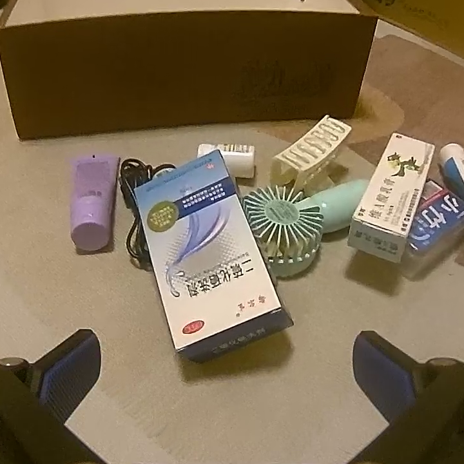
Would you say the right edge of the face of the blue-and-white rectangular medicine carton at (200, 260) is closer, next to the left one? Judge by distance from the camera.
yes
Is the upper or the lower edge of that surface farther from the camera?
upper
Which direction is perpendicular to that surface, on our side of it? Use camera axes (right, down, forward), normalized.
[-0.30, -0.43, -0.85]
